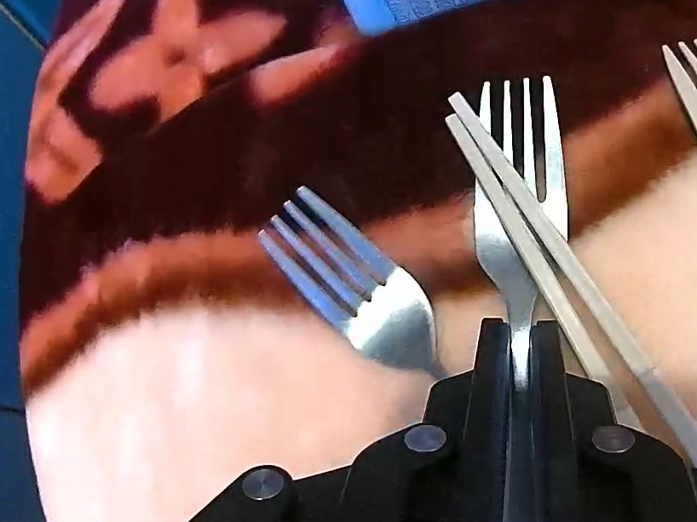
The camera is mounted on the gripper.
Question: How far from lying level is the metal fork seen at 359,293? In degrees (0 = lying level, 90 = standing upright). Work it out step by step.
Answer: Ends: lower 443,375; upper 280,206
Axis, upper to lower (right, down, forward): [0.65, 0.67, -0.35]
Up: [-0.38, -0.28, -0.88]
Result: 7°

